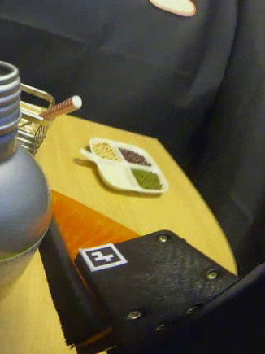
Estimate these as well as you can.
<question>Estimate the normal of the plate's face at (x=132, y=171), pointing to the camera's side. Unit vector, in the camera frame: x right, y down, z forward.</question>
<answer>x=0.52, y=-0.72, z=-0.47</answer>
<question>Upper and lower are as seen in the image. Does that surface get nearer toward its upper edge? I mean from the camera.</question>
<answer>nope</answer>
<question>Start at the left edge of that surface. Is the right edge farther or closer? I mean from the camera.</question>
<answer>farther</answer>
